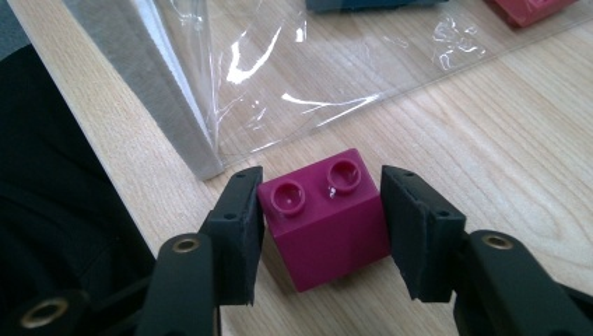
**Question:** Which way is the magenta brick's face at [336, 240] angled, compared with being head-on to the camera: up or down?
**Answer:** Down

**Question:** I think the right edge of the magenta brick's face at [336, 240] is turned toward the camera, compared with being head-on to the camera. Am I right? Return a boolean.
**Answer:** False

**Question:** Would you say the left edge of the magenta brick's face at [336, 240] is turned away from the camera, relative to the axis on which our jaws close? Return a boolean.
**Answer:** False

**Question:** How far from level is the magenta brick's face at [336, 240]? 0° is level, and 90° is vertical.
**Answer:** 37°

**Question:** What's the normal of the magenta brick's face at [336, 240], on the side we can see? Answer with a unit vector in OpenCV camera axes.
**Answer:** [0.22, 0.25, -0.94]

